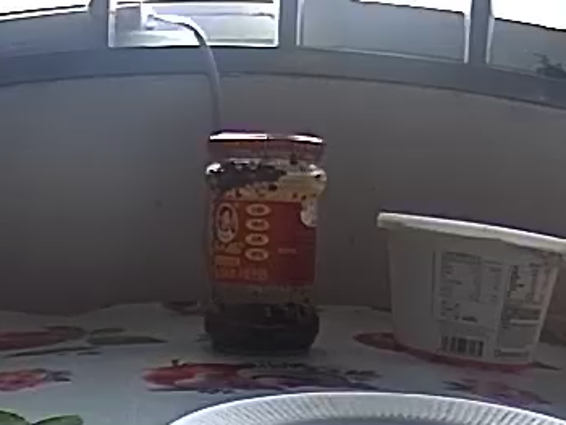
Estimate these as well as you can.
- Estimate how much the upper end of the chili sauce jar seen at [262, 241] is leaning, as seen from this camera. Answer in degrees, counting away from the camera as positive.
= -4
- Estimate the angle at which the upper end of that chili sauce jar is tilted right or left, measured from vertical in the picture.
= 1 degree right
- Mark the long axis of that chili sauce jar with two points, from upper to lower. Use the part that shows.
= [265, 129] and [260, 354]
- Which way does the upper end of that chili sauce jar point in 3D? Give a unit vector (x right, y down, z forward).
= [0.04, -1.00, -0.05]
